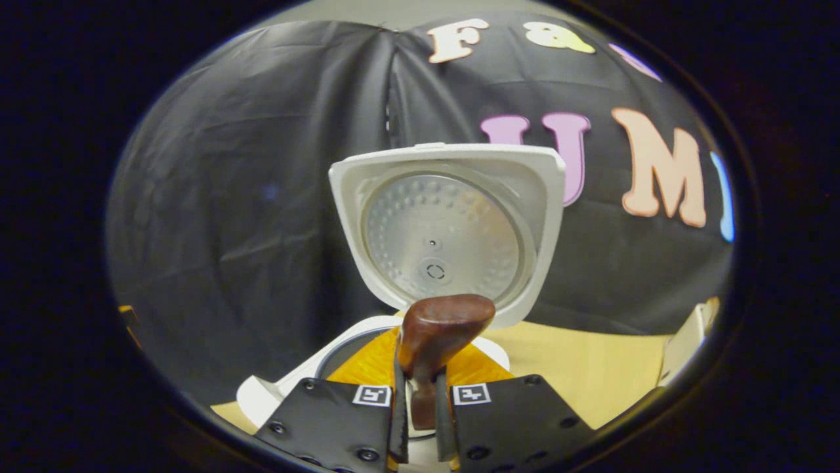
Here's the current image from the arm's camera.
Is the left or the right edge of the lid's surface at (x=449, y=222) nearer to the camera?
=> the right edge
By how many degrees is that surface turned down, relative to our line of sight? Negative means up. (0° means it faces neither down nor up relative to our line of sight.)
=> 25
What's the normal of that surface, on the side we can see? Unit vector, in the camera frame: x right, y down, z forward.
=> x=-0.46, y=0.45, z=-0.76
